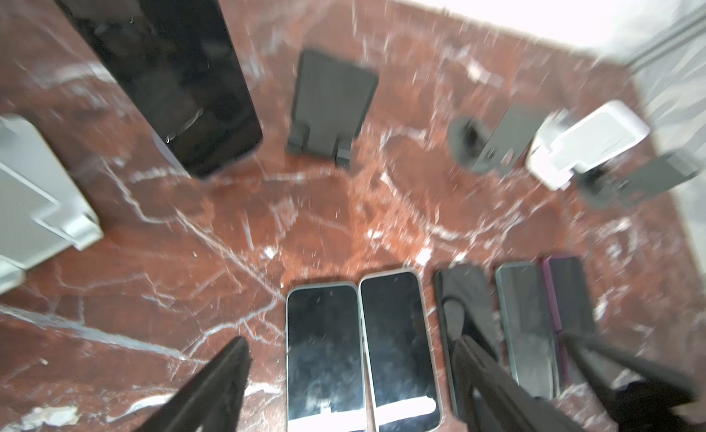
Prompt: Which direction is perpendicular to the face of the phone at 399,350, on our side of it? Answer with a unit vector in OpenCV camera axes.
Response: [0.27, -0.18, -0.95]

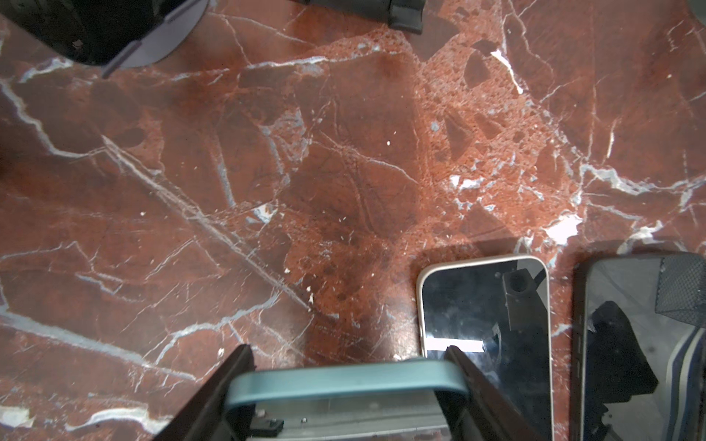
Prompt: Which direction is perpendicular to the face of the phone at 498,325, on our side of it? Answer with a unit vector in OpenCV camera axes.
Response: [0.03, 0.10, -0.99]

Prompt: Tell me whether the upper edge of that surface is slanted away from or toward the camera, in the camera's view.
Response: toward the camera

